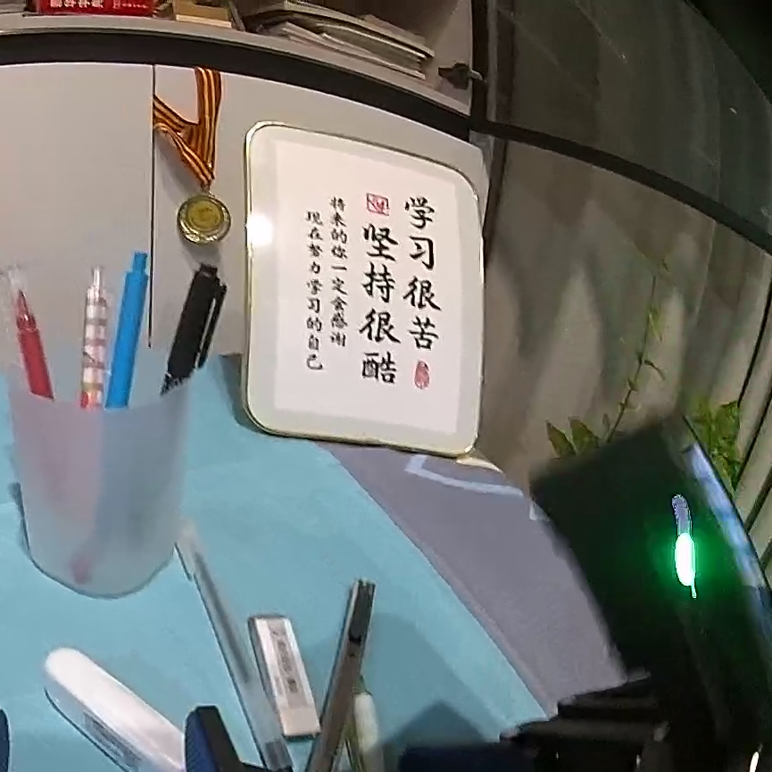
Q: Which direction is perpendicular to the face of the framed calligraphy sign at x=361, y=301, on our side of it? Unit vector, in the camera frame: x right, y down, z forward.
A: (0.42, -0.02, -0.91)
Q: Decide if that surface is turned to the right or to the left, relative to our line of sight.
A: To the right
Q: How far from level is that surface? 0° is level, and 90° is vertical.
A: 65 deg
